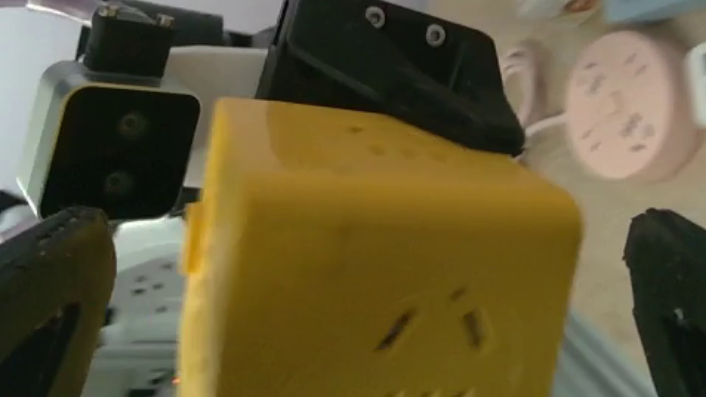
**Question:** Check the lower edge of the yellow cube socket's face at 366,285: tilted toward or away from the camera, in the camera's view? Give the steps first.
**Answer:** Normal (right, down, forward): x=0.24, y=0.36, z=-0.90
Result: Away from the camera.

